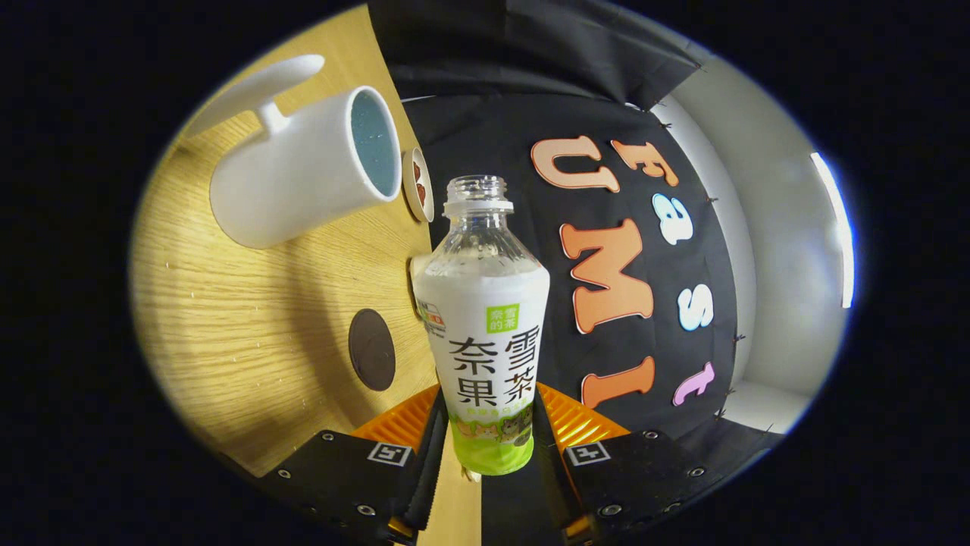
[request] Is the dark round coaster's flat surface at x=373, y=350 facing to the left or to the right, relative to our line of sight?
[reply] To the right
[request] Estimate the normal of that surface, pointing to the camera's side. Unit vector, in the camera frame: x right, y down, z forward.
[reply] x=0.98, y=-0.17, z=-0.07
